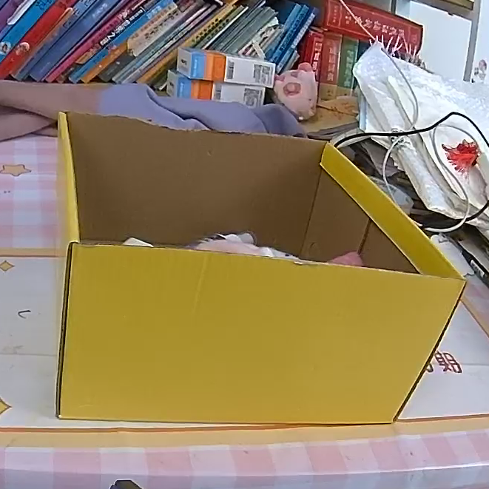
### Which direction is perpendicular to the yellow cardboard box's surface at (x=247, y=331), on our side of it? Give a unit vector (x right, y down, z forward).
x=0.28, y=0.50, z=-0.82

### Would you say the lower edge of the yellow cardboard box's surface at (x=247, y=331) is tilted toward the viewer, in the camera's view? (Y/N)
N

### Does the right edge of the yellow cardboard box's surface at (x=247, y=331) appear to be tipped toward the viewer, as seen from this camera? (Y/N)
N

